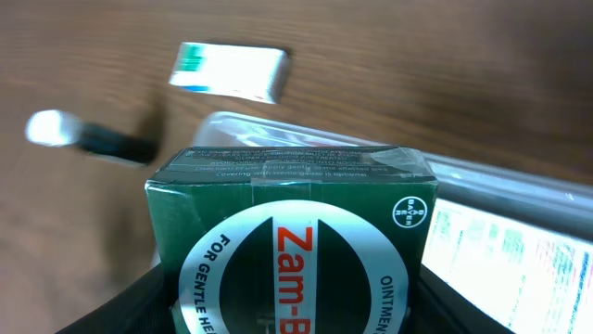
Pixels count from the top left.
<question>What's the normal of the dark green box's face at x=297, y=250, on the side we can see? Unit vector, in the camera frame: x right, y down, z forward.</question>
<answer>(0.01, 0.33, -0.94)</answer>
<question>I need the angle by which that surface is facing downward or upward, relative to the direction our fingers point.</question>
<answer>up by 6 degrees</answer>
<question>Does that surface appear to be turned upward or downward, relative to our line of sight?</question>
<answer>down</answer>
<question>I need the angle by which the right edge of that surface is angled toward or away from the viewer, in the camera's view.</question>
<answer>away by 1 degree</answer>
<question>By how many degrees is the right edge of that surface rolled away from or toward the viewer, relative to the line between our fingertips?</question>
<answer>away by 1 degree</answer>
